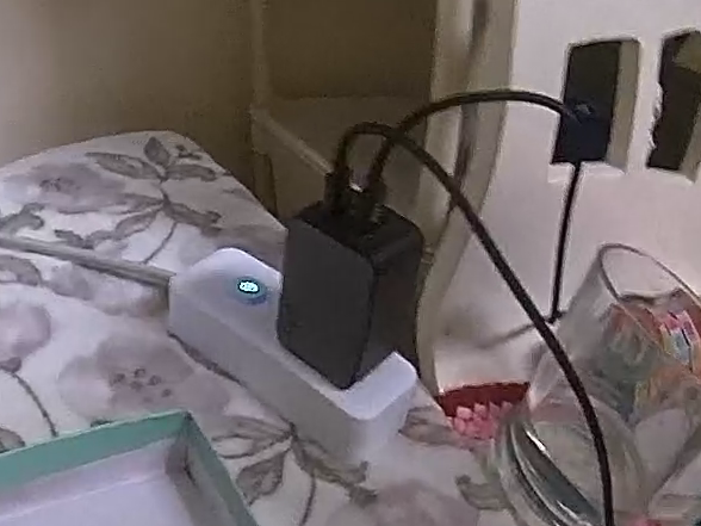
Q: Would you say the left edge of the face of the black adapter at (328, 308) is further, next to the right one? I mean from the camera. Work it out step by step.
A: Normal (right, down, forward): (-0.55, 0.39, -0.74)
Result: Yes
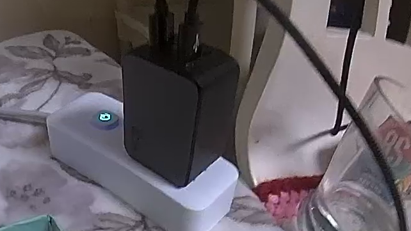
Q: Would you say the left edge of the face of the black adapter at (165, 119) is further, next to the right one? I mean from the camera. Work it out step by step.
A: Normal (right, down, forward): (-0.50, 0.42, -0.76)
Result: Yes
